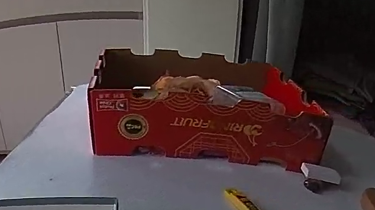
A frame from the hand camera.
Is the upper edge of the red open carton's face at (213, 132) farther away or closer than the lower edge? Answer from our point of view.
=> Closer.
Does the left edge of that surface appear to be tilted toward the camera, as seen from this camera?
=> Yes.
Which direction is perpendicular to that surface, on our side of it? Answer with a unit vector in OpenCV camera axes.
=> [0.12, 0.37, -0.92]
